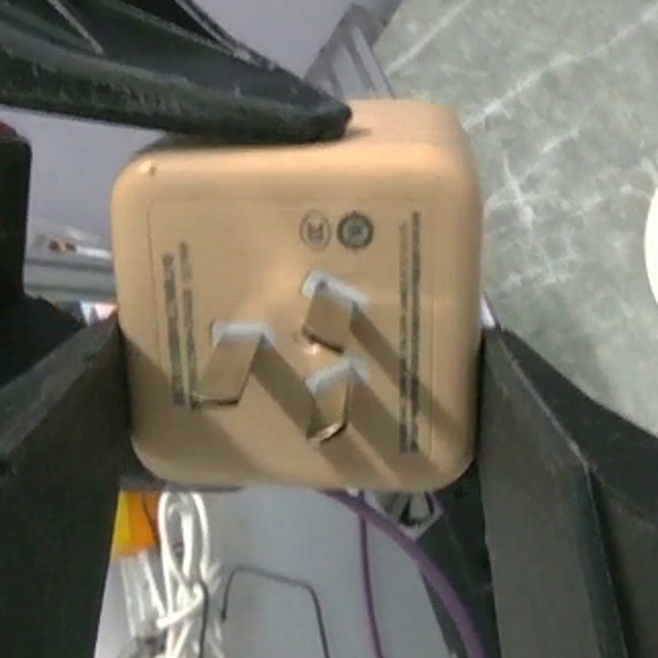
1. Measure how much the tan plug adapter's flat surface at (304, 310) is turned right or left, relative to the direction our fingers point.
5° left
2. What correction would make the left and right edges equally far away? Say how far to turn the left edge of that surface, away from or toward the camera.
turn it 8° toward the camera
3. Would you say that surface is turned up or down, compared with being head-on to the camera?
down
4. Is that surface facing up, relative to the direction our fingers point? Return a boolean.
true
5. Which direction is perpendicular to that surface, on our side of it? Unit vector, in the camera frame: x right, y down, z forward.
[-0.10, 0.32, -0.94]
